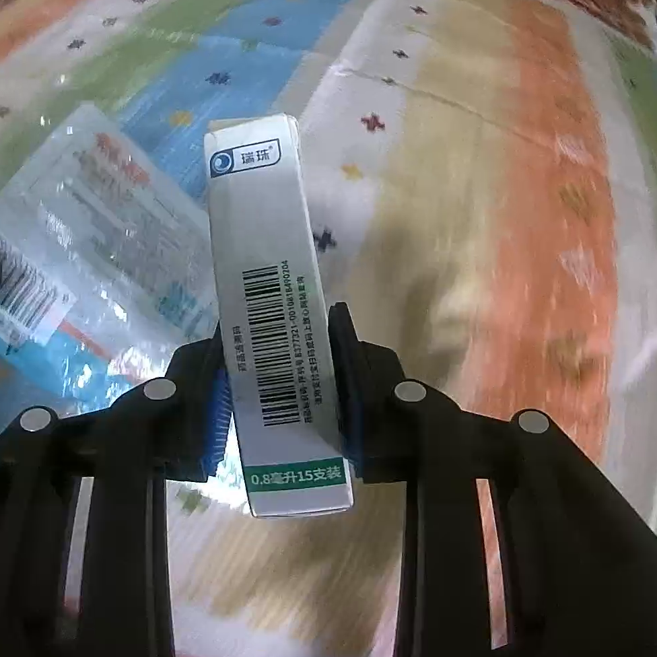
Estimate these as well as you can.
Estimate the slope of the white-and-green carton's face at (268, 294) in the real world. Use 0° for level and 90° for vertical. 21 degrees.
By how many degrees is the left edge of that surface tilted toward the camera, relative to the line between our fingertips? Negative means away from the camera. -7
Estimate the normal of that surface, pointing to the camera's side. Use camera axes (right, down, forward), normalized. [-0.01, 0.02, -1.00]
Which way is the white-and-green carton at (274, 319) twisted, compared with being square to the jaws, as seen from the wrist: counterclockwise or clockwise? Counterclockwise.
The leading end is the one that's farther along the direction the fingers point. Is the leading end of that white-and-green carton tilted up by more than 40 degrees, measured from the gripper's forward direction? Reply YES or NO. YES
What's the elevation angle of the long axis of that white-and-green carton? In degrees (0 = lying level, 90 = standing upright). 18 degrees.
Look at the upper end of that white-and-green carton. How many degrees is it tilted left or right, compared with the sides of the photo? Left by 8 degrees.
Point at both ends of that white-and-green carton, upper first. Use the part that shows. (249, 117) and (302, 518)
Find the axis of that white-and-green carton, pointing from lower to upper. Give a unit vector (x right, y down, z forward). [-0.15, -0.99, -0.02]
